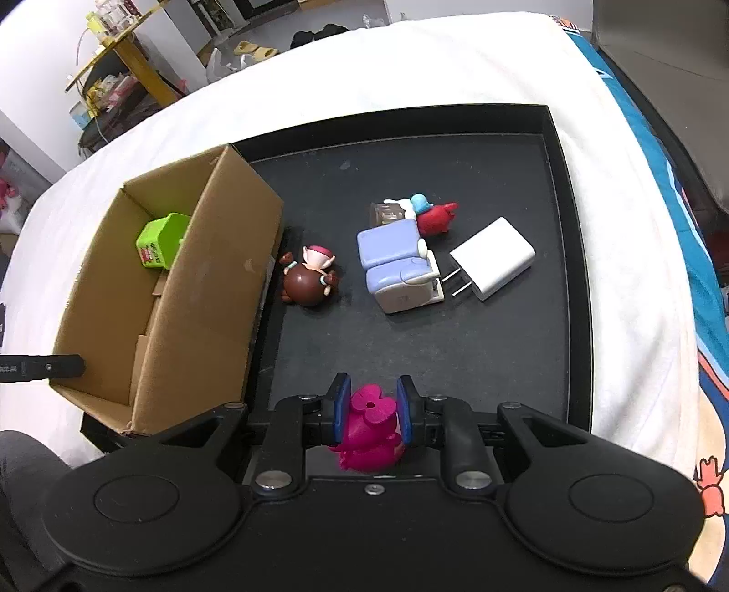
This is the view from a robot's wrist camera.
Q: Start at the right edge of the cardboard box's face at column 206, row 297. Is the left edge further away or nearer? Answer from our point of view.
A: Nearer
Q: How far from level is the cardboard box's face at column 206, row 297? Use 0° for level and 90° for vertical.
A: 87°
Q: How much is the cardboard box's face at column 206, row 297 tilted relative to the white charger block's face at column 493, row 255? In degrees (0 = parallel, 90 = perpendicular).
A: 85°
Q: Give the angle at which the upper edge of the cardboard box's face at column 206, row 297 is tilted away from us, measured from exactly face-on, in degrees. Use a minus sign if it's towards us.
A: 0
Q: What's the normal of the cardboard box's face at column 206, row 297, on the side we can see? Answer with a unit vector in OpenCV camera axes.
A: x=0.92, y=0.00, z=-0.39
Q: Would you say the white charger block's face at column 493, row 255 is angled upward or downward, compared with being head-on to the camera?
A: Up
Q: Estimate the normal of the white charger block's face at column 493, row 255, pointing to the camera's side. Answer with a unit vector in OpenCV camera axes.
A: x=-0.28, y=-0.35, z=-0.90
